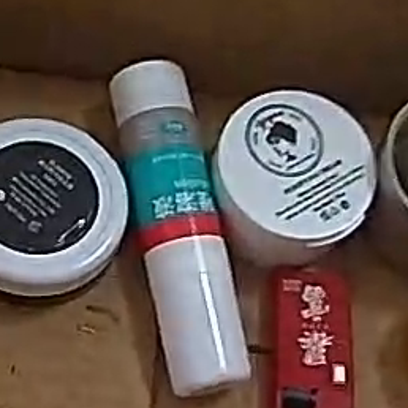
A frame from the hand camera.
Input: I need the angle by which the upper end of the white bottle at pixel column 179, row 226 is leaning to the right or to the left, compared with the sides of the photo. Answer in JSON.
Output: {"direction": "left", "degrees": 12}
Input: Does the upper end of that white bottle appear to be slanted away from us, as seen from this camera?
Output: Yes
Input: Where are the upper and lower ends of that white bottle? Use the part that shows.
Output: column 143, row 61 and column 213, row 391
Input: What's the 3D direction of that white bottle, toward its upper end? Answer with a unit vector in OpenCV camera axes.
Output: [-0.21, -0.94, 0.29]
